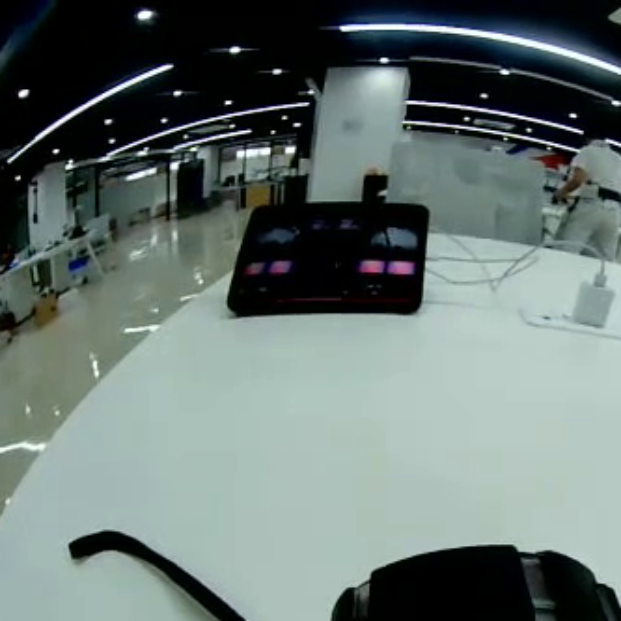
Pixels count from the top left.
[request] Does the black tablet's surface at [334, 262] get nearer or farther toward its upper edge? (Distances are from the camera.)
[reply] Farther.
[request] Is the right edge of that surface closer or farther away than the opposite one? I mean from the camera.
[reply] Closer.
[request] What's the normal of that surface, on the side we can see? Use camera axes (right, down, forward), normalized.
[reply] (-0.20, -0.37, -0.91)
